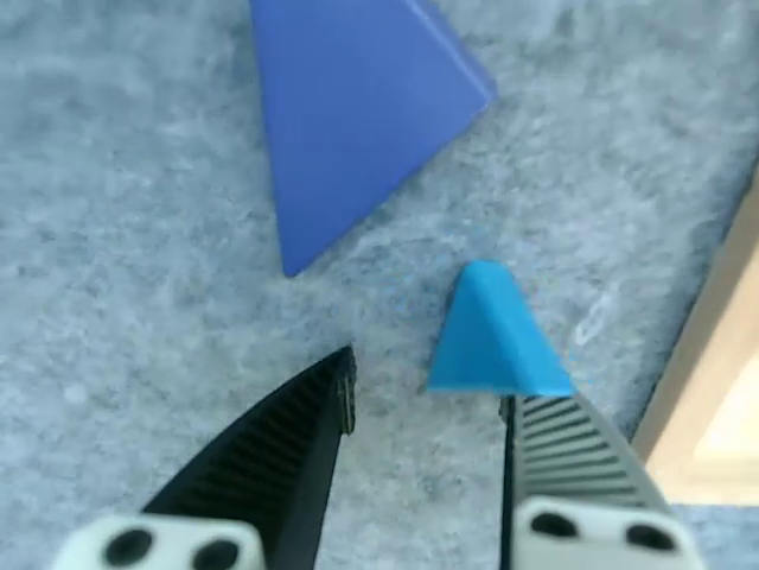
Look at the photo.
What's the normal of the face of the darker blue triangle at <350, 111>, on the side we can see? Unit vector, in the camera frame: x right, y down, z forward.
x=-0.04, y=0.61, z=-0.79
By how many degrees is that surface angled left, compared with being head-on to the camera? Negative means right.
5
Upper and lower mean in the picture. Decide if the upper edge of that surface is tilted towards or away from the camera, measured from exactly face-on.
towards
